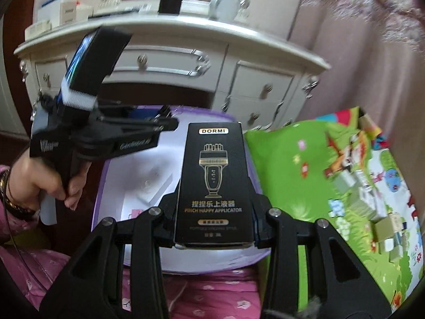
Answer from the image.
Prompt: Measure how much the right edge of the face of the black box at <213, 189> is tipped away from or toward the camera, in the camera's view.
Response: 3 deg toward the camera

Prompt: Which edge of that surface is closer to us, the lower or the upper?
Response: the lower edge

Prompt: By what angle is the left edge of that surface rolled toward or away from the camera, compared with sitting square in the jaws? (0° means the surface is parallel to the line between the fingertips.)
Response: 3 deg away from the camera

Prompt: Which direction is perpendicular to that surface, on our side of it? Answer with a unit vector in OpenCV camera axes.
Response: (-0.06, -0.53, -0.84)

